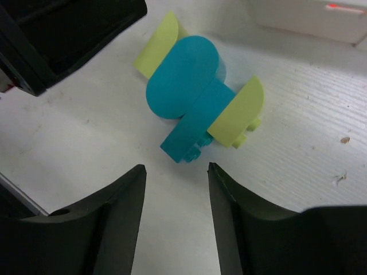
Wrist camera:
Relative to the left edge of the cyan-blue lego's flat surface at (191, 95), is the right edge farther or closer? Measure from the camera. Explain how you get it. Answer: Normal (right, down, forward): x=-0.31, y=0.05, z=-0.95
Result: Closer
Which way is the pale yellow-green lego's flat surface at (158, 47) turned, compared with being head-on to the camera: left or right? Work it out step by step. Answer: Normal (right, down, forward): x=-0.33, y=0.05, z=-0.94
Result: Left
